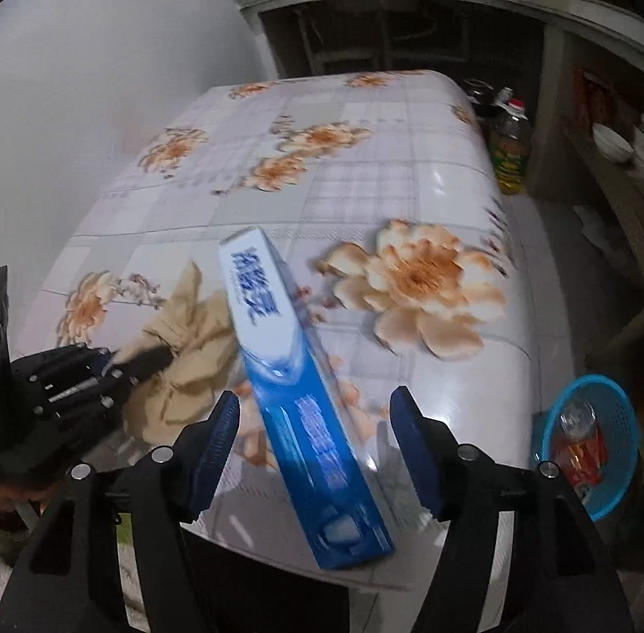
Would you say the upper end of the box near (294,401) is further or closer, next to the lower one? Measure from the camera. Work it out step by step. Ends: upper (241,232); lower (357,565)
Axis, lower to upper (right, down, forward): (-0.35, -0.80, 0.48)
Result: Further.
